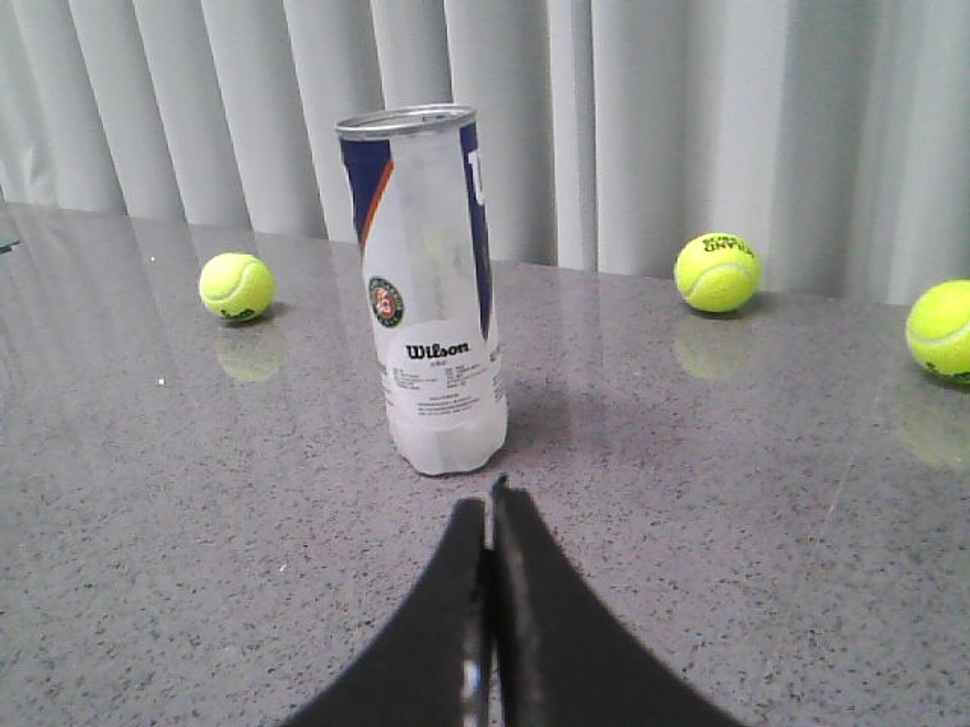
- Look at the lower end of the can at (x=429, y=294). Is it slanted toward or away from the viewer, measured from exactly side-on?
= away
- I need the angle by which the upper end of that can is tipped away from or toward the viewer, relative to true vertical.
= toward by 5°
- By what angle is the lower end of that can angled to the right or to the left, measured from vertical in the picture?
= right by 7°
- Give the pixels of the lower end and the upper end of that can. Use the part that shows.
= (x=451, y=472) and (x=405, y=107)
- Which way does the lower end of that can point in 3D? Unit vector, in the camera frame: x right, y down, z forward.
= [0.08, 0.86, 0.51]
